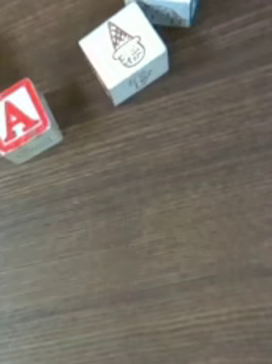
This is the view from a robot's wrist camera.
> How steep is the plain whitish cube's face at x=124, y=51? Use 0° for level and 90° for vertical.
1°
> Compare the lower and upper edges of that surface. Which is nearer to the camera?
The lower edge
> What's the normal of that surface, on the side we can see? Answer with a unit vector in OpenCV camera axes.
(-0.07, -0.11, -0.99)
